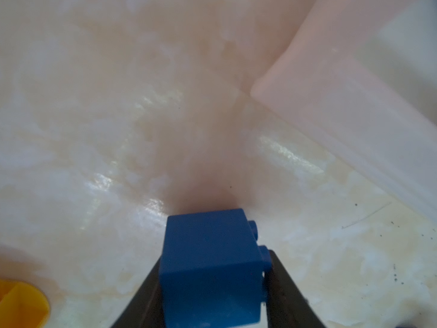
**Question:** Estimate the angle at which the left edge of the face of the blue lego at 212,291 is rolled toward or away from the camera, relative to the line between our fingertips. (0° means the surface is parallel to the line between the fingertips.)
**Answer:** Toward the camera by 5°.

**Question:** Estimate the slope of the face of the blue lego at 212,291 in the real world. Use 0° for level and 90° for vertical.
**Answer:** 7°.

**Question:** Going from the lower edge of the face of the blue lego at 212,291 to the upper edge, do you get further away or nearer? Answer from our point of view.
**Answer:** Nearer.

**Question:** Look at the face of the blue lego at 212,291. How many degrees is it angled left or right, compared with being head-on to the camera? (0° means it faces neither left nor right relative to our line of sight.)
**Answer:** Right by 6°.

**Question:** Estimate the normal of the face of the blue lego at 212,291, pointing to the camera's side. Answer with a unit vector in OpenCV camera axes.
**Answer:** [0.10, 0.25, -0.96]

